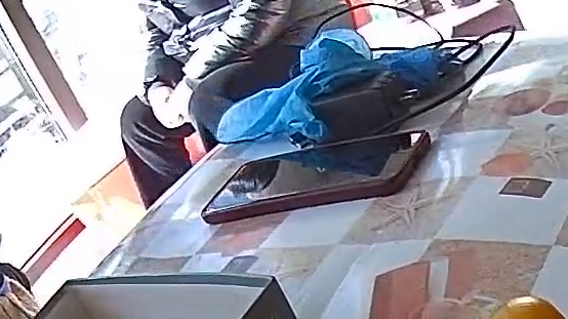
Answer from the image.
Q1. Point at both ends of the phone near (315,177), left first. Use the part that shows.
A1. (199,203) and (434,158)

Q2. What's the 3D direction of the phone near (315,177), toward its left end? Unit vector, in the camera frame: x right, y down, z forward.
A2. x=-0.82, y=0.17, z=0.55

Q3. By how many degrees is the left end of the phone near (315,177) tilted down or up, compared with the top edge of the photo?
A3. Down by 11°

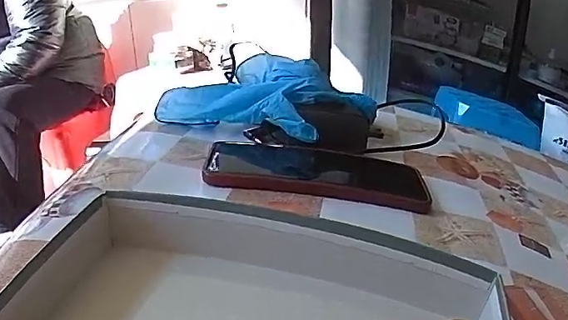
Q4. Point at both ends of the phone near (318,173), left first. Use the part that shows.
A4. (202,162) and (433,195)

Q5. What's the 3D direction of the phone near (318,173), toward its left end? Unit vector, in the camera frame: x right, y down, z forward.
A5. x=-1.00, y=-0.09, z=0.01

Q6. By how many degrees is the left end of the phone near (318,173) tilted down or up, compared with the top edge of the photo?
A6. Up by 8°

